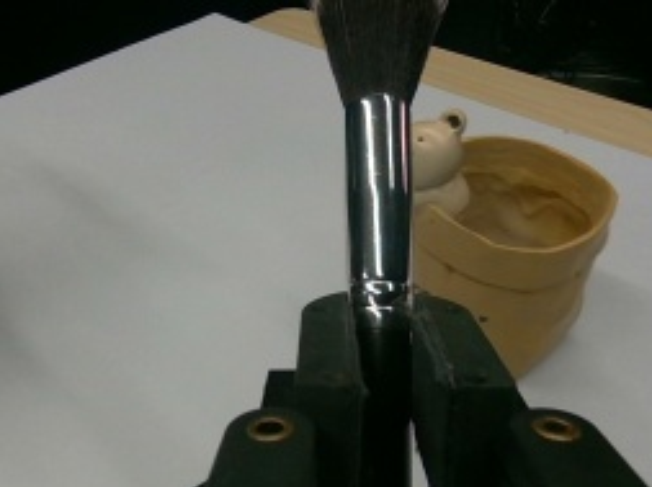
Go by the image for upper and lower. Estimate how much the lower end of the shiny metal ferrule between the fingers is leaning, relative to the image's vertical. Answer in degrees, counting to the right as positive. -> 1
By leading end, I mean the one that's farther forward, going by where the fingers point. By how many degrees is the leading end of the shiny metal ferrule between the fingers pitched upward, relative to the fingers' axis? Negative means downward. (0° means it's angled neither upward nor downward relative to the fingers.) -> 67
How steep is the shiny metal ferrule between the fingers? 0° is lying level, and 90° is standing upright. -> 38°
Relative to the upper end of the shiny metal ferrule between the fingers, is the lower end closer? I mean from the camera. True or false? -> True
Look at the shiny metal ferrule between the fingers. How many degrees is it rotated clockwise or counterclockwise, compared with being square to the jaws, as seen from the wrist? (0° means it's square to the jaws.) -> CCW by 1°
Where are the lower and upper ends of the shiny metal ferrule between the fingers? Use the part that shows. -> [382, 325] and [377, 94]
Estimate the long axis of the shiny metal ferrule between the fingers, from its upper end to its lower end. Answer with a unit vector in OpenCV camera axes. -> x=0.01, y=0.98, z=-0.20
